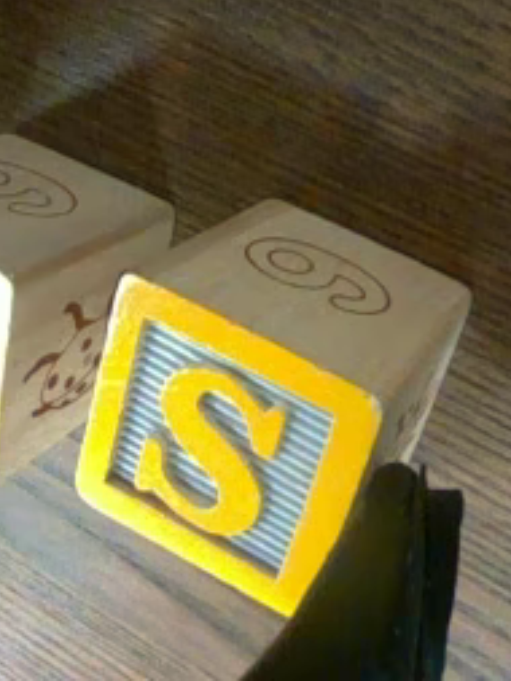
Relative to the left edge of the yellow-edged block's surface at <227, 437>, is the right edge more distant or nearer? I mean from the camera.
Nearer

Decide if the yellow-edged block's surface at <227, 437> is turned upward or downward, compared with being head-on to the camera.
Down

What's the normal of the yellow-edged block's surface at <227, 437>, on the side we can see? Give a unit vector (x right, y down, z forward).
(-0.45, 0.39, -0.81)

